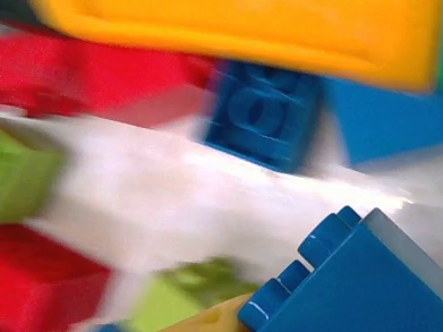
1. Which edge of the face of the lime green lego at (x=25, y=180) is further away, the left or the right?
the right edge
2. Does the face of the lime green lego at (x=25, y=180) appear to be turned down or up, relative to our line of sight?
down
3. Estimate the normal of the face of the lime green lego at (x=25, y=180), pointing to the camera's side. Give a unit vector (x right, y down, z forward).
(0.77, 0.48, -0.41)
